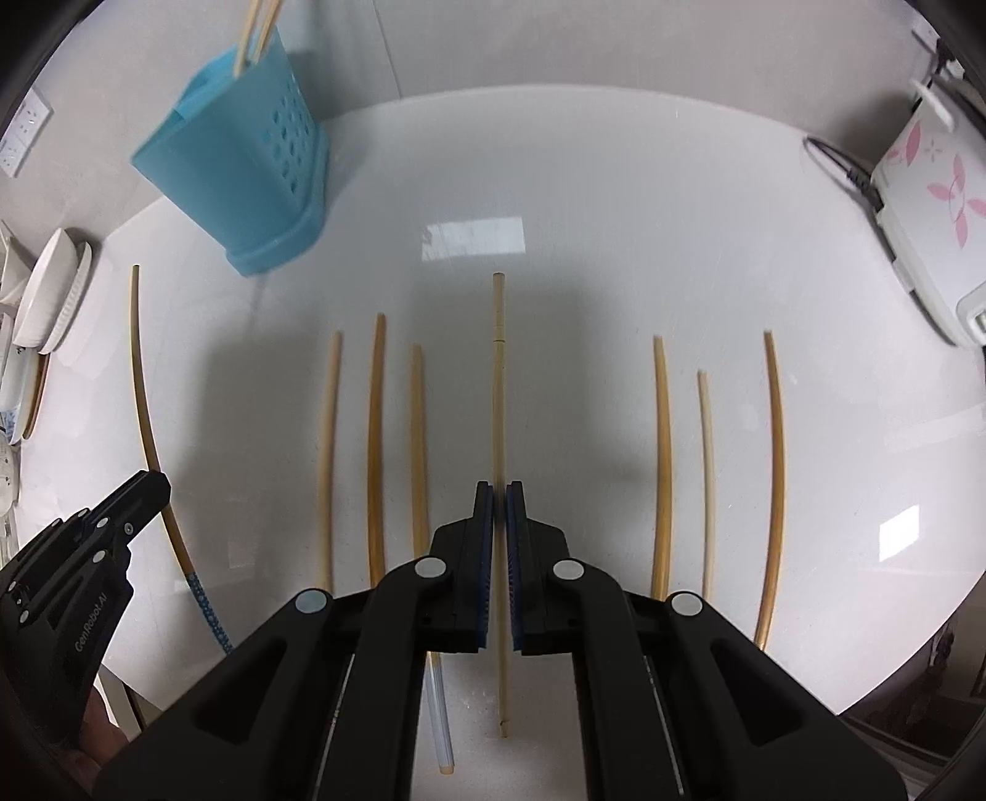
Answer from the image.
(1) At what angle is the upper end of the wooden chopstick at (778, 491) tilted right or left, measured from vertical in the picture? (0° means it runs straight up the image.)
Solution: 2 degrees right
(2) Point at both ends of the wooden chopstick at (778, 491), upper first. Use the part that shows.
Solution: (766, 331) and (757, 649)
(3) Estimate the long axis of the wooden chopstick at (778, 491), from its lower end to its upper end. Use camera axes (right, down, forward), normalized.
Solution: (0.11, -0.96, 0.26)
